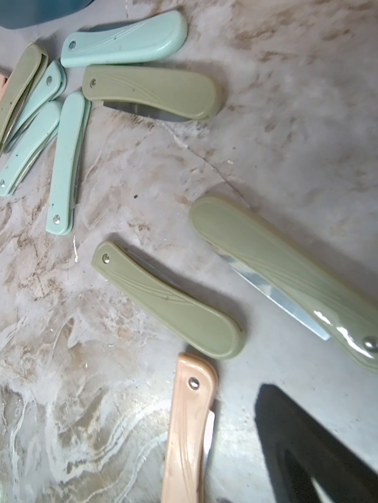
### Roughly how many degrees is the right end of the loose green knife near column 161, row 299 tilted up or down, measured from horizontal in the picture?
down by 36 degrees

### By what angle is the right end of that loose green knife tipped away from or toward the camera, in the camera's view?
toward the camera by 23 degrees

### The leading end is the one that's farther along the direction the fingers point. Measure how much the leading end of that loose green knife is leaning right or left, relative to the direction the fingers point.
left by 44 degrees

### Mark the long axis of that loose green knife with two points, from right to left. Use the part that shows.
column 238, row 354 and column 95, row 250

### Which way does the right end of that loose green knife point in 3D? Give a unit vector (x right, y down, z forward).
x=0.82, y=0.44, z=-0.37

